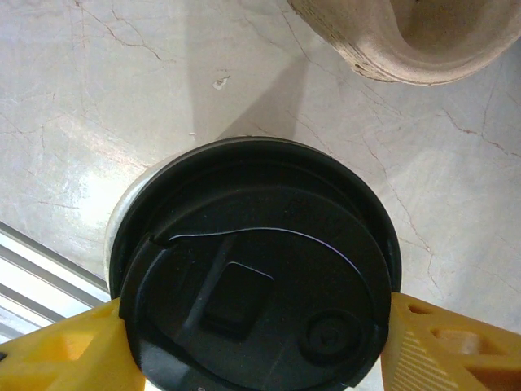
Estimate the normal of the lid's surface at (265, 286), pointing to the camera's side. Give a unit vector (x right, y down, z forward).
[0.07, 0.23, -0.97]
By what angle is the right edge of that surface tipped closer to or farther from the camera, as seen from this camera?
6 degrees farther
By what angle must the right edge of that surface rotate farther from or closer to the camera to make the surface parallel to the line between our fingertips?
Turn it 4 degrees closer to the camera
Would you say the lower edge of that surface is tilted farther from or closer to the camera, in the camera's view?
Farther
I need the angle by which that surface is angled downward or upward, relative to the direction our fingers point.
13 degrees up
